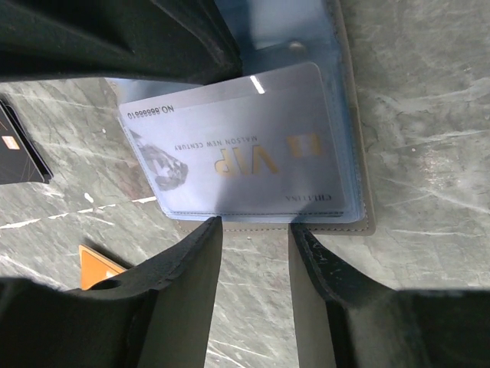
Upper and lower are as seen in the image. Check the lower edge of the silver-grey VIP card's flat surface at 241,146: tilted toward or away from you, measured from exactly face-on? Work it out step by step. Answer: Normal (right, down, forward): [-0.41, 0.54, -0.73]
Result: away
